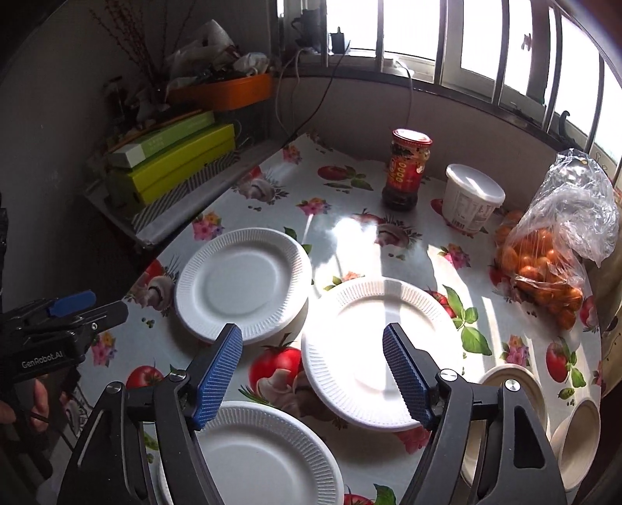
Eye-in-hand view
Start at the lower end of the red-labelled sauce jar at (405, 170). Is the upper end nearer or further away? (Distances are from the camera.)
nearer
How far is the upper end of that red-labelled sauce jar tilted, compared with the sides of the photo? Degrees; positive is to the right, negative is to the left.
10
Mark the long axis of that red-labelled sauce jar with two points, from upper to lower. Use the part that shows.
(412, 130) and (397, 210)
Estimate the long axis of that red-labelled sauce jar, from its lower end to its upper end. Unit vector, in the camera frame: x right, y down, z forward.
[-0.03, -0.71, -0.70]
